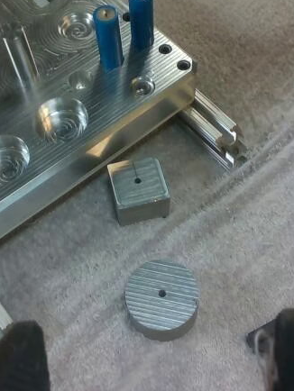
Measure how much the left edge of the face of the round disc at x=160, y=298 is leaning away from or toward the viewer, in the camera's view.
2° away.
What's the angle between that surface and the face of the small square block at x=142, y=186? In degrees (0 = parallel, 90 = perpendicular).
0°.
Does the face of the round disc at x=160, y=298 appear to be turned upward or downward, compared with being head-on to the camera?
Up.
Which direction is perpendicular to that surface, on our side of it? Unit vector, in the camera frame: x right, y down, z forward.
(-0.05, -0.47, -0.88)
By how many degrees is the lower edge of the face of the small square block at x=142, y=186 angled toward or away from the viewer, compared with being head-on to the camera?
29° toward.
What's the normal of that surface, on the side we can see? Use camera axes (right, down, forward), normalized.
(-0.06, -0.47, -0.88)
